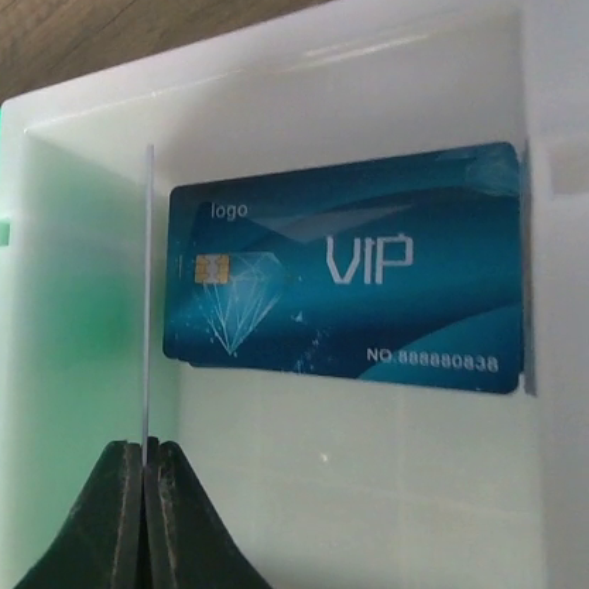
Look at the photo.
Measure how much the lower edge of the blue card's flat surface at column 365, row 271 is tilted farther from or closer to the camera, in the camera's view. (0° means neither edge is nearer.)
Closer by 7 degrees
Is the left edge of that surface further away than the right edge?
Yes
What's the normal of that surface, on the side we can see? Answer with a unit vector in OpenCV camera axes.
[-0.31, -0.08, -0.95]
